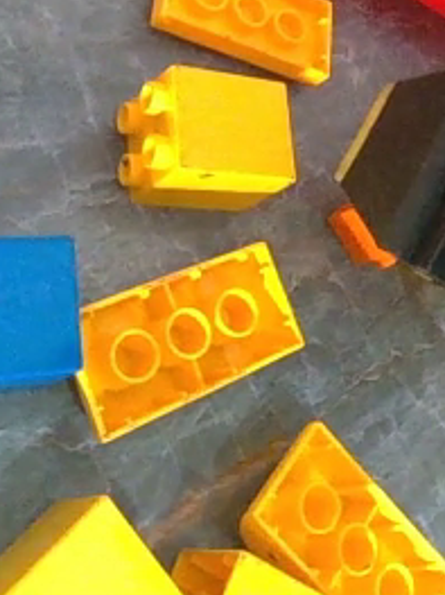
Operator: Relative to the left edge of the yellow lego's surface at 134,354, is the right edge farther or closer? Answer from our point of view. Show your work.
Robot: Normal (right, down, forward): [0.51, -0.19, -0.84]
Result: farther
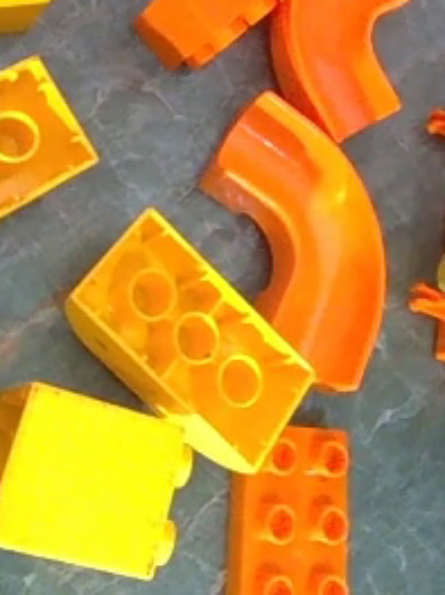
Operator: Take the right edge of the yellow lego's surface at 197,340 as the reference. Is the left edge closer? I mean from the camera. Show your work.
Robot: Normal (right, down, forward): [0.41, -0.12, -0.90]
Result: yep
